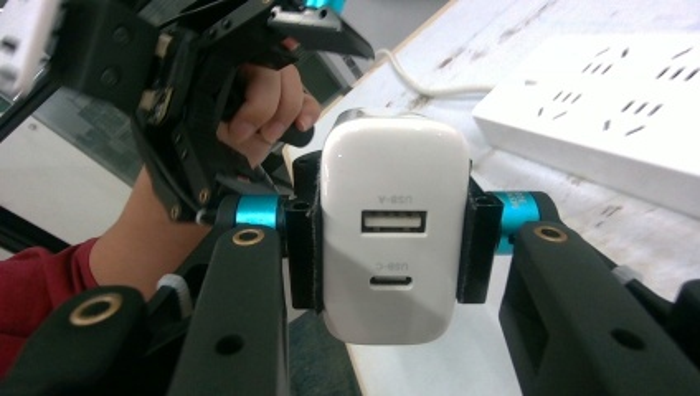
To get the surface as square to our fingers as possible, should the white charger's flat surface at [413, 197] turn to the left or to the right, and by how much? 0°
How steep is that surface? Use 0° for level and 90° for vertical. 71°
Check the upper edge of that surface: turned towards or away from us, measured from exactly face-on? towards us
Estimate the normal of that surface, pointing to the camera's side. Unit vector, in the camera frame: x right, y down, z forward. x=0.01, y=0.25, z=-0.97
